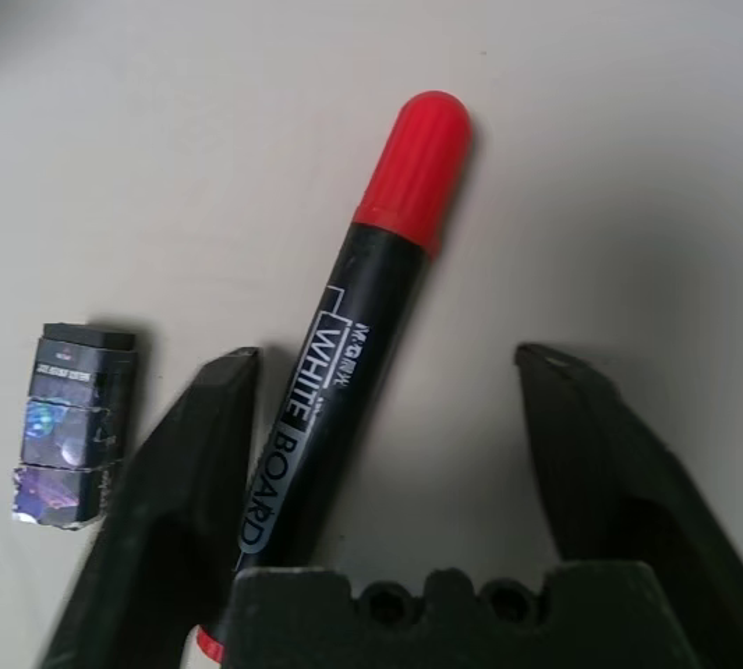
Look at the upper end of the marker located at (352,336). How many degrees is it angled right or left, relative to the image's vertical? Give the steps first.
Ends: upper (443,92); lower (261,580)
Result: 20° right

